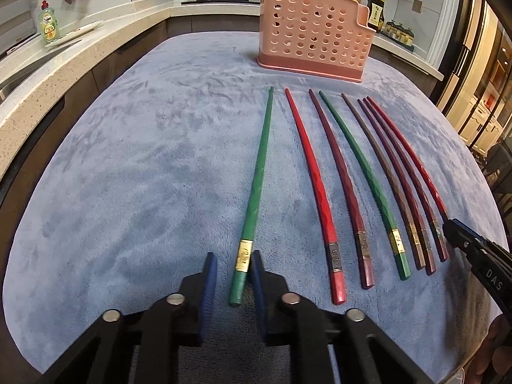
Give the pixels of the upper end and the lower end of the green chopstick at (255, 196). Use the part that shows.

(272, 87) and (233, 306)

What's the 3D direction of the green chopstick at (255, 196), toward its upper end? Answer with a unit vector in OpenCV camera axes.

x=0.14, y=-0.79, z=0.60

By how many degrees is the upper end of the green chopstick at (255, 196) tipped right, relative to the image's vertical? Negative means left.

10

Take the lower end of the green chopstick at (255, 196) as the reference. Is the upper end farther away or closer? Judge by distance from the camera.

farther away

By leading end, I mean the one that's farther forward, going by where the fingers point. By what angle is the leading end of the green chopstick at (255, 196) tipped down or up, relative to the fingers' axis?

41° up

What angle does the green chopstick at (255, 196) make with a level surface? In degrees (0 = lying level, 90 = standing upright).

1°

